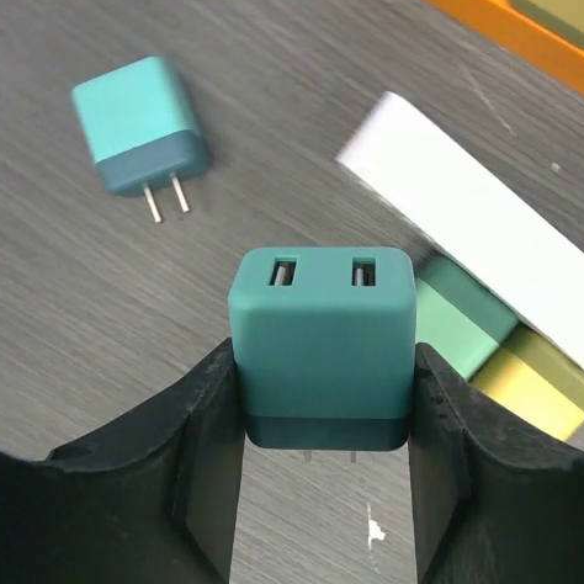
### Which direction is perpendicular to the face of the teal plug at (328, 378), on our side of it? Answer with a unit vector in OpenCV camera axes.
x=-0.12, y=0.51, z=-0.85

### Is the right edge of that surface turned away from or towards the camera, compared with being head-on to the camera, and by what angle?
5° towards

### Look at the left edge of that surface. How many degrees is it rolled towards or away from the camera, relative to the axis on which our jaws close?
3° away

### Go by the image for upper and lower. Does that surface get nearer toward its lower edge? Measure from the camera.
nope

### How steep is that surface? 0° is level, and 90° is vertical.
24°

